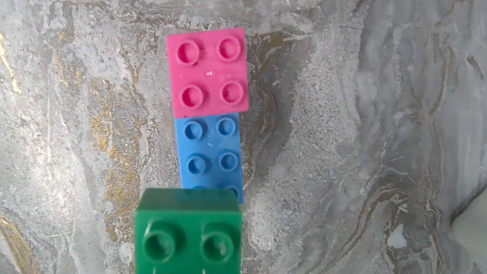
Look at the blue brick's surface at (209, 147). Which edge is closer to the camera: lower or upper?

the upper edge

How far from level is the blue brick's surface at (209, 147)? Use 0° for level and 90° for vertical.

3 deg

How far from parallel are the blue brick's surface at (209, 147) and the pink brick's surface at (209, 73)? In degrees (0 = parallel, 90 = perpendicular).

2 deg

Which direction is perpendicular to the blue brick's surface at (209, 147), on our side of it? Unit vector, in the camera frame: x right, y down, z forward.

x=0.23, y=0.19, z=-0.95

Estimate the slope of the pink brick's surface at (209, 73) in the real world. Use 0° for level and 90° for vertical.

4 deg

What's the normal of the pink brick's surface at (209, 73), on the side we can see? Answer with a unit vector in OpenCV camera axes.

x=0.22, y=0.16, z=-0.96

